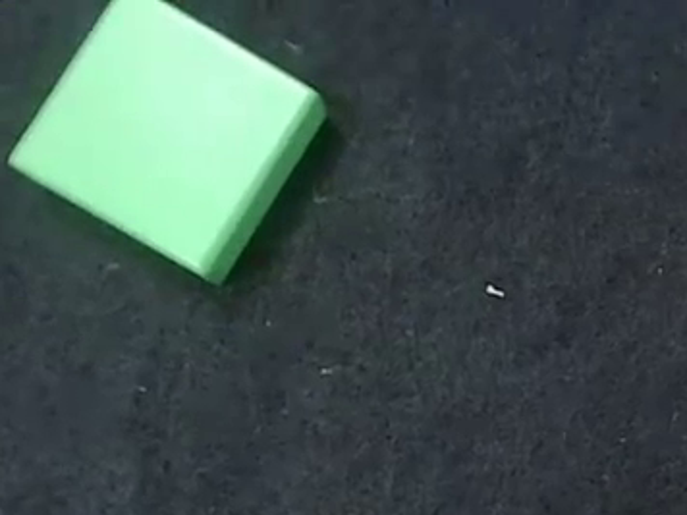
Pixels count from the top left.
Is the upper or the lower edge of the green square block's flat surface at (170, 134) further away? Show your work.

Normal (right, down, forward): x=-0.19, y=-0.24, z=-0.95
Result: upper

